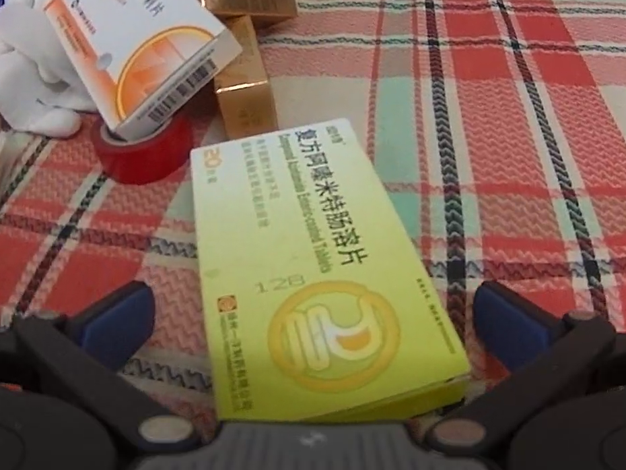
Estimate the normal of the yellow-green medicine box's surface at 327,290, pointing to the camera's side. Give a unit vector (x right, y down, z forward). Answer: x=-0.09, y=-0.67, z=-0.74
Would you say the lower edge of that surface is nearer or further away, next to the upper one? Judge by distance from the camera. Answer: nearer
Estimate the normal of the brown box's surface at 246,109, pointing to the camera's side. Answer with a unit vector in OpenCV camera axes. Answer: x=0.13, y=0.67, z=-0.73
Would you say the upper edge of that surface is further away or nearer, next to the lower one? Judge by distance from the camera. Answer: nearer
